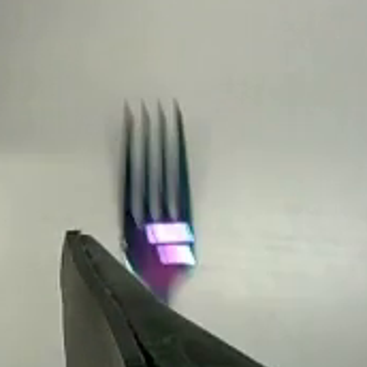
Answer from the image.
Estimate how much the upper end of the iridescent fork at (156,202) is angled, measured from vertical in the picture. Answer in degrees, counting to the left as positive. 1
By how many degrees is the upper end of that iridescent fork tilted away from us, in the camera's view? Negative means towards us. 9
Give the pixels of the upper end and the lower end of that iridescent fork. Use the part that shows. (154,102) and (159,304)
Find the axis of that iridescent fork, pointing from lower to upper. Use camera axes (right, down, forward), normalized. x=-0.02, y=-0.98, z=0.18
